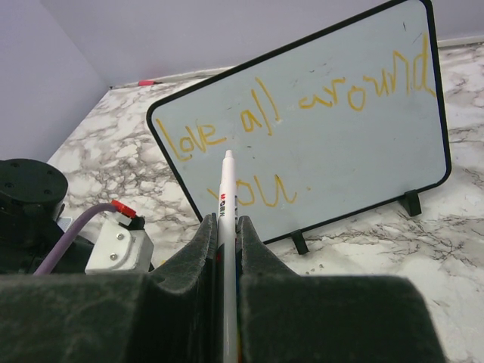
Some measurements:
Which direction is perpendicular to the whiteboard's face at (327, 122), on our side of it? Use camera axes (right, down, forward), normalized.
x=0.00, y=0.41, z=-0.91
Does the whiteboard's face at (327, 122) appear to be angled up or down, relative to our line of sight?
down
